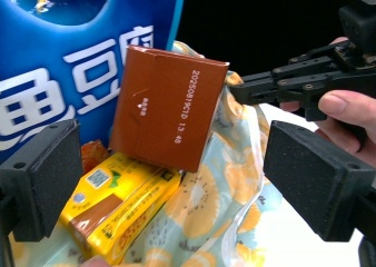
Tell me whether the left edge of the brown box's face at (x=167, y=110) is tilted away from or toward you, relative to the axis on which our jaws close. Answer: Away
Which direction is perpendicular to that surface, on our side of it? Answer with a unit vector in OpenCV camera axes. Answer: x=-0.04, y=0.21, z=-0.98
